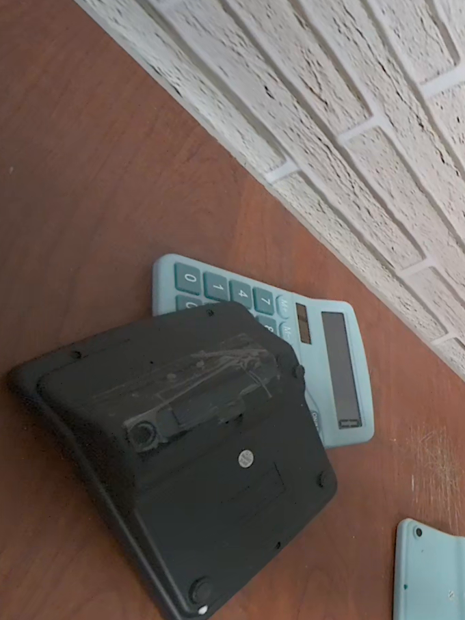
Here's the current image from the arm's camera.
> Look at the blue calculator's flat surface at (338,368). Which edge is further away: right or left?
Right
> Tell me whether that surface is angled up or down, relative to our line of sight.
Up
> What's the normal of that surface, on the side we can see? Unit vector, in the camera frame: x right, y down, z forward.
x=0.42, y=-0.44, z=-0.79
